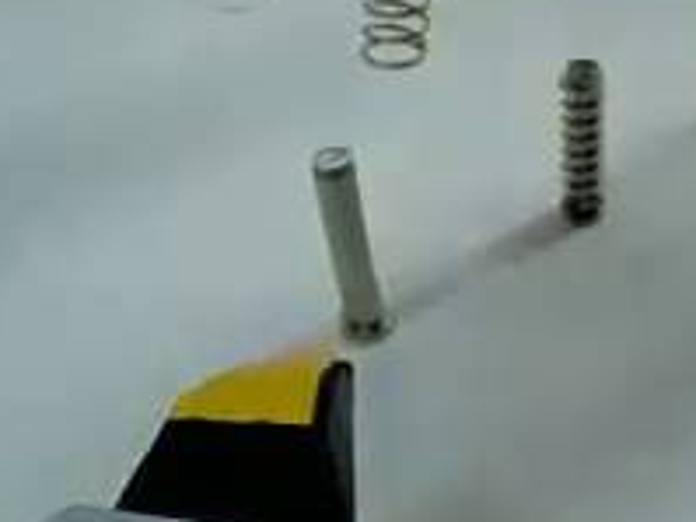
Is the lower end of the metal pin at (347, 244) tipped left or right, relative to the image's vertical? Right
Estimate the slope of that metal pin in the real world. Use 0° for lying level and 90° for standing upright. 88°
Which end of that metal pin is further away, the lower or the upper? Lower
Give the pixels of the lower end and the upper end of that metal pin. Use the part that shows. (371, 338) and (328, 148)
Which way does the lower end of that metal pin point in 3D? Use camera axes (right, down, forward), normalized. x=0.17, y=0.77, z=0.62
